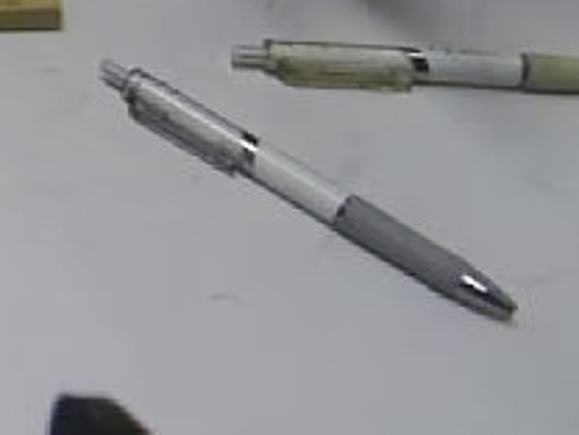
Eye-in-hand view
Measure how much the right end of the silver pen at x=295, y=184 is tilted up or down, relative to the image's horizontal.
30° down.
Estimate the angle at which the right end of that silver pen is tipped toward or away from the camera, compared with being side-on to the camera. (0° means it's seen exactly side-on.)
14° toward the camera.
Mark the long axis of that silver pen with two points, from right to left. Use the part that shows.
x=514, y=311 and x=99, y=70
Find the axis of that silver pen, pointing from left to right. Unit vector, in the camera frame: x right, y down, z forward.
[0.82, 0.52, -0.22]
